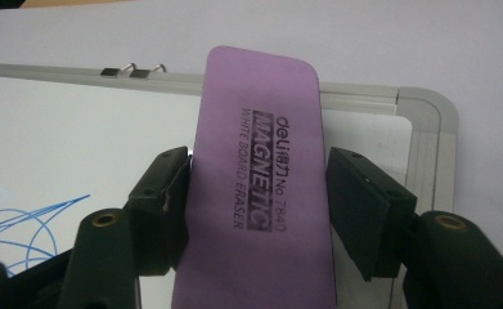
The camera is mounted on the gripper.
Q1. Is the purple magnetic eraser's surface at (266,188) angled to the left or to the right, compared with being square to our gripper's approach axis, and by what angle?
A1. to the right by 5 deg

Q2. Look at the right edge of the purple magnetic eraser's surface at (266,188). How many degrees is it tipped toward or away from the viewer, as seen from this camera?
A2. away from the viewer by 12 deg

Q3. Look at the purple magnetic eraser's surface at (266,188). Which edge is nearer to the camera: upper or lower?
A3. the lower edge

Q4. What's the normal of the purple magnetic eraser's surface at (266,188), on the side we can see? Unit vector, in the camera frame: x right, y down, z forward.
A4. [0.14, -0.36, -0.92]

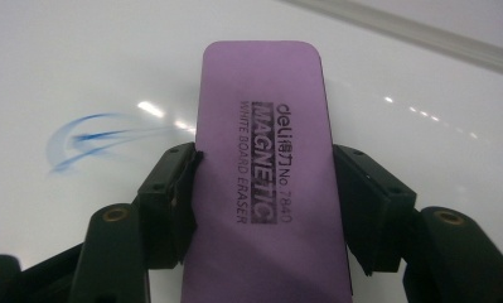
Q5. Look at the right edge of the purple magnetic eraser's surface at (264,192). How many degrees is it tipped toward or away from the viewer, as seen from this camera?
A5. away from the viewer by 3 deg

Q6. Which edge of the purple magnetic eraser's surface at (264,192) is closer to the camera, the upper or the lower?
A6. the lower edge

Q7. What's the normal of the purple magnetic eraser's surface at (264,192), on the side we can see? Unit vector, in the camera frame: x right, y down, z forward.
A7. [0.01, -0.32, -0.95]

